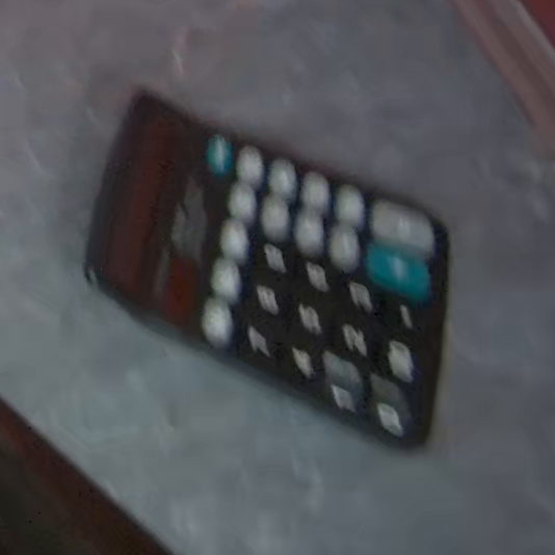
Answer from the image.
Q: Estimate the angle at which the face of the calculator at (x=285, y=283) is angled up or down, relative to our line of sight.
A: up by 18°
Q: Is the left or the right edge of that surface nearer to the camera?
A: left
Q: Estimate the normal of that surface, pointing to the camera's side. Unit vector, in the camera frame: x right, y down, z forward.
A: (0.48, -0.27, -0.84)
